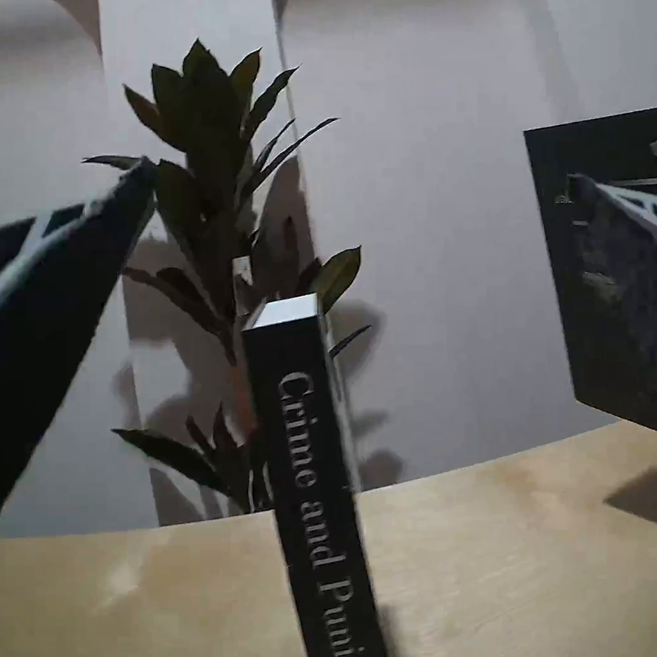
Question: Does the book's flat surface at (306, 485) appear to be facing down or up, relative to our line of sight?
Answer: down

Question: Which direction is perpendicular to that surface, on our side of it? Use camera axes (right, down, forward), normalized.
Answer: (0.06, 0.12, -0.99)

